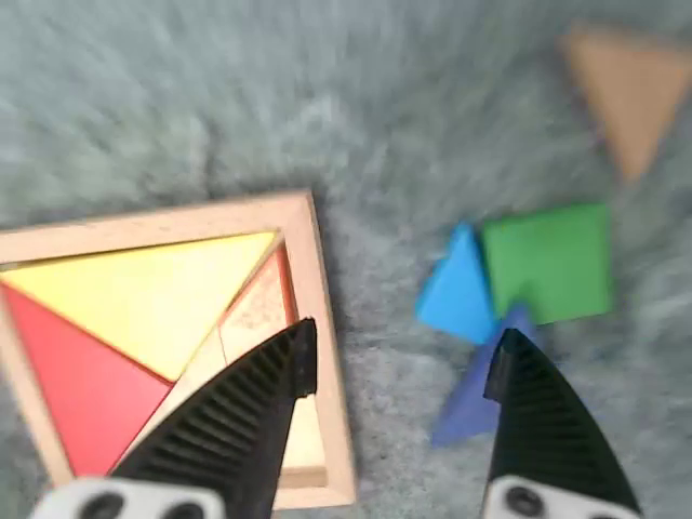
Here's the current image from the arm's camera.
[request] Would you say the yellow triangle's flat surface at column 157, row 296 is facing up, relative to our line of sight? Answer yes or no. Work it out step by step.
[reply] Normal (right, down, forward): x=-0.07, y=0.34, z=-0.94
Result: no
